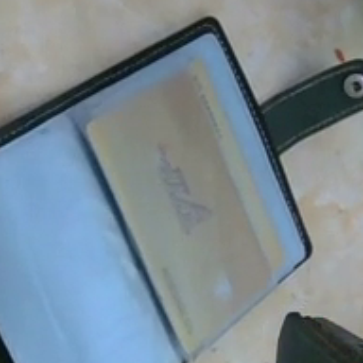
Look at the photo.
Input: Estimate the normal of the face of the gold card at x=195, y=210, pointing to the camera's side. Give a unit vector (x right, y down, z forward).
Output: x=0.69, y=-0.15, z=-0.70
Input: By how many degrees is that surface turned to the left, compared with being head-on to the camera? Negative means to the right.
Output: -45
